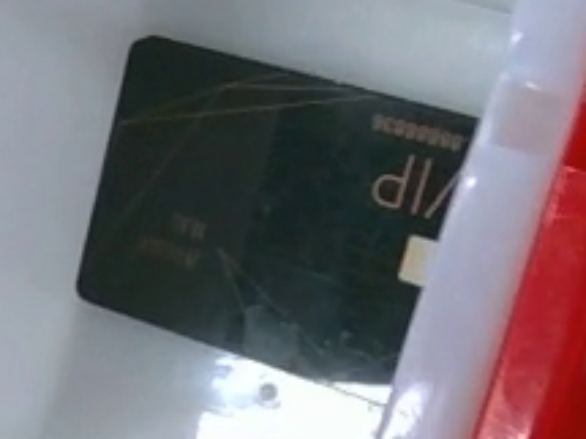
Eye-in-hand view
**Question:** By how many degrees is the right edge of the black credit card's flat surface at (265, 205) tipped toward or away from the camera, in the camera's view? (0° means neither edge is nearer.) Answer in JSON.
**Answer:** {"direction": "toward", "degrees": 26}

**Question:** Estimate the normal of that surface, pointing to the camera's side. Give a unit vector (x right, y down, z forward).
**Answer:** [-0.42, -0.08, -0.91]

